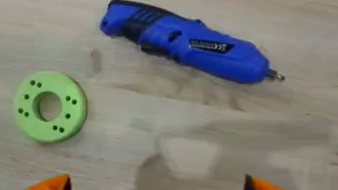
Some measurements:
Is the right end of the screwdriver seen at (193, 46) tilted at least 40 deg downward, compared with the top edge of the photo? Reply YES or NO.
NO

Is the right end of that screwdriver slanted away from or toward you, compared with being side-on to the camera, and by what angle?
Toward me by 7 deg

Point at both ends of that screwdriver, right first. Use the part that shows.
(283, 78) and (102, 14)

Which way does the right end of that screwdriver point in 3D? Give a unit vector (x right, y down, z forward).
x=0.93, y=0.35, z=-0.13

